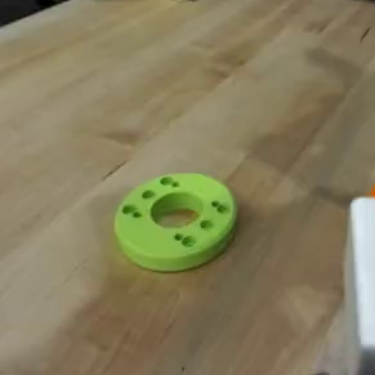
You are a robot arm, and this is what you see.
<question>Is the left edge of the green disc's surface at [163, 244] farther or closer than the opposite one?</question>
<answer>Farther.</answer>
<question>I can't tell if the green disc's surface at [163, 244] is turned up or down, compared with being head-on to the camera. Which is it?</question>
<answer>Up.</answer>
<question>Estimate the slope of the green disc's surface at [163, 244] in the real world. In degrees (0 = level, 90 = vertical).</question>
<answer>1°.</answer>
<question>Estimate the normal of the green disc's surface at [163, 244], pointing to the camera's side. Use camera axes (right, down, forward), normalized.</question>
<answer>(-0.10, -0.73, -0.68)</answer>
